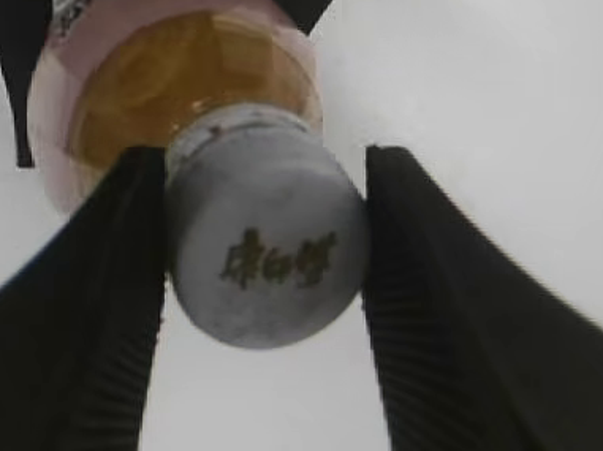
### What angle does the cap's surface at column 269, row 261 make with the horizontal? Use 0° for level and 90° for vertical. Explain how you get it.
Normal (right, down, forward): x=0.29, y=0.42, z=-0.86
Up: x=0.39, y=0.39, z=-0.84
Result: 6 deg.

